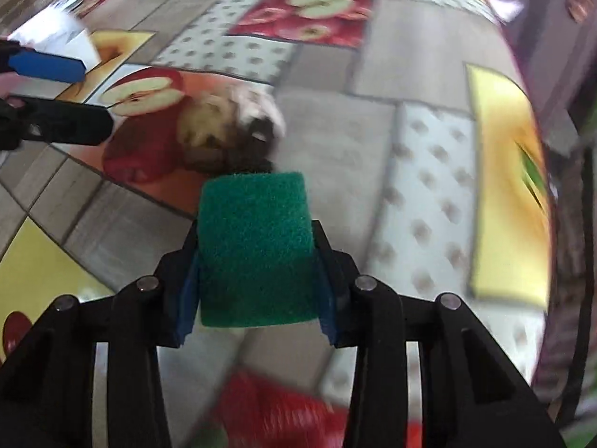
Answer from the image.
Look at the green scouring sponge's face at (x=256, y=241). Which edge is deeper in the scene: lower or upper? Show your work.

Normal (right, down, forward): x=0.03, y=-0.41, z=-0.91
Result: upper

